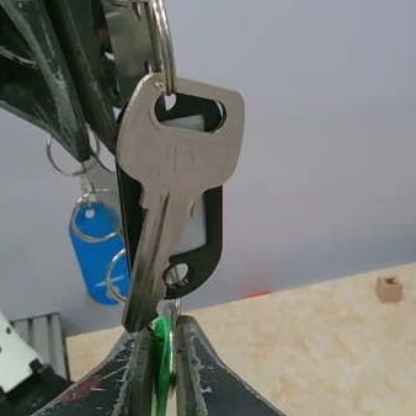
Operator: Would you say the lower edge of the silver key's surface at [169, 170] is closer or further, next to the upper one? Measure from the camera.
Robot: further
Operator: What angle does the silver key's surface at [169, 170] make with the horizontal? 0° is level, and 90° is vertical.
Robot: 89 degrees
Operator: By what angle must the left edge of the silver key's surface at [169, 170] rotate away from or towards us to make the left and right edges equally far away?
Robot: turn it 12 degrees away from us
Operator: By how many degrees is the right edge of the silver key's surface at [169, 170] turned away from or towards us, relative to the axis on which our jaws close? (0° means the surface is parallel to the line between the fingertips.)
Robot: 12 degrees away from us
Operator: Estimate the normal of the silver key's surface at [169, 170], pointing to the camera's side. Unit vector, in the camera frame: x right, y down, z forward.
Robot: (0.26, 0.40, -0.88)
